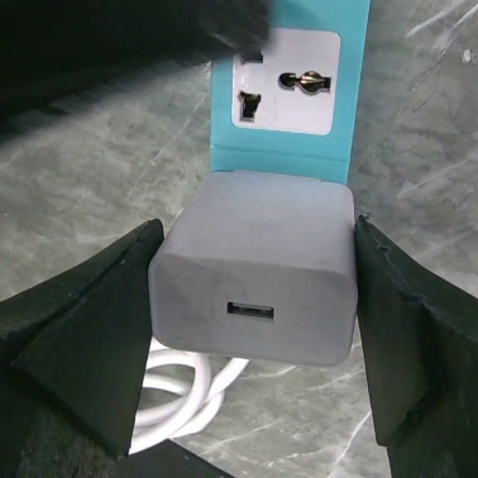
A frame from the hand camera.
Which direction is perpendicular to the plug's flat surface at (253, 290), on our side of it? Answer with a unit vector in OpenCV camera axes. [-0.18, 0.45, -0.87]
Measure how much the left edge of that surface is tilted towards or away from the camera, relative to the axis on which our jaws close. 6° away.
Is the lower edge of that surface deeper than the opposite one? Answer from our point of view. Yep.
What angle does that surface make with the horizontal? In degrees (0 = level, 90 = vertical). 4°.
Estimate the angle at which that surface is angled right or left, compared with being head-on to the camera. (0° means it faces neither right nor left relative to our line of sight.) 10° left.
